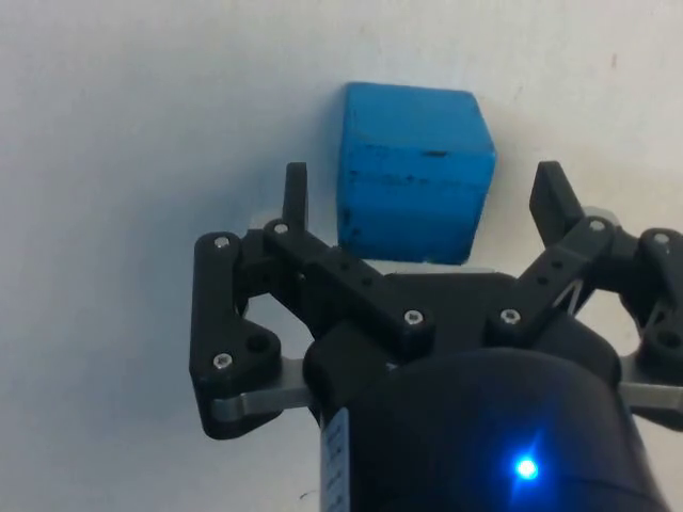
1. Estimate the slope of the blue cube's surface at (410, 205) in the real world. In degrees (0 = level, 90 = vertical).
2 deg.
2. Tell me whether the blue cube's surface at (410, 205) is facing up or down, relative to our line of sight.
Down.
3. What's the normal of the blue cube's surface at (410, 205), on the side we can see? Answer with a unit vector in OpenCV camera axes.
x=-0.02, y=0.59, z=-0.80
